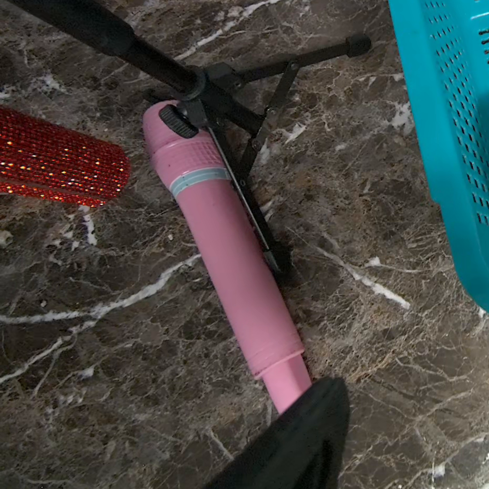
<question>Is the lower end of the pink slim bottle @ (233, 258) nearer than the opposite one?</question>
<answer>yes</answer>
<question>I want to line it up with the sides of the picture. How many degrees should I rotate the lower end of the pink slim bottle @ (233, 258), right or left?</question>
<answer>turn it left by 23 degrees</answer>
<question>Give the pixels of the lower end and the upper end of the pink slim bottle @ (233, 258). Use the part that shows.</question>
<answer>(296, 403) and (166, 102)</answer>
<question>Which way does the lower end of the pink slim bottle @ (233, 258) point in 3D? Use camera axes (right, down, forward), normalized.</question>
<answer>x=0.37, y=0.88, z=-0.30</answer>
